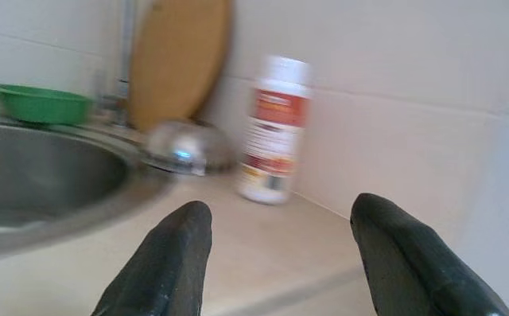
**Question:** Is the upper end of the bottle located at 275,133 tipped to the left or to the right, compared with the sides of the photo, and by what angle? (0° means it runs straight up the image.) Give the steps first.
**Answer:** Ends: upper 291,59; lower 259,202
Result: 13 degrees to the right

